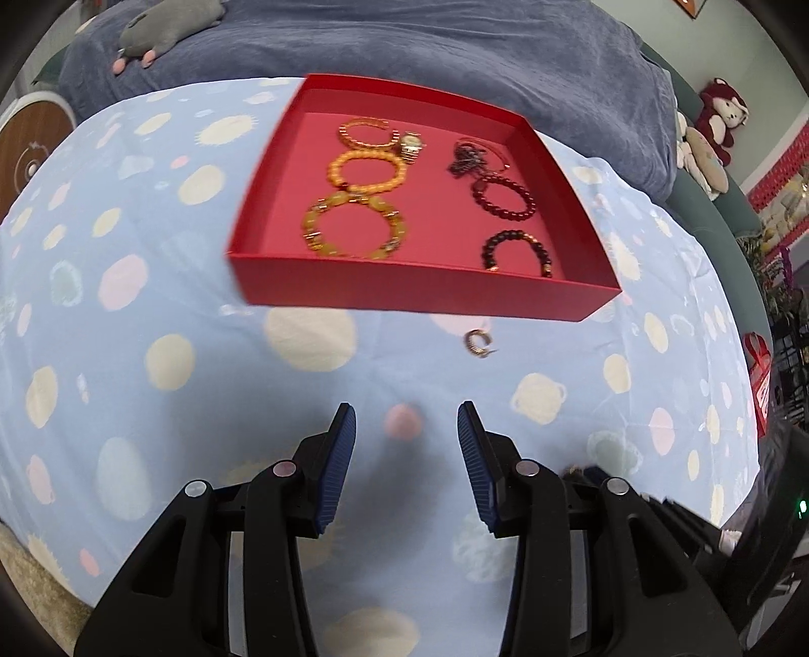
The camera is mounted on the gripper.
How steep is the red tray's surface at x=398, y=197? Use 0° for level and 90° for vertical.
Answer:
0°
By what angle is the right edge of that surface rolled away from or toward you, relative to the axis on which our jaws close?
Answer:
away from me by 12°
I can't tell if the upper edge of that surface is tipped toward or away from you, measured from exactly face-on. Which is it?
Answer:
away from me
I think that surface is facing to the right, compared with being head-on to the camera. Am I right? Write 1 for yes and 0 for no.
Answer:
1
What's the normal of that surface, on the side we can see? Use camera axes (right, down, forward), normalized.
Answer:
[0.23, -0.40, -0.89]
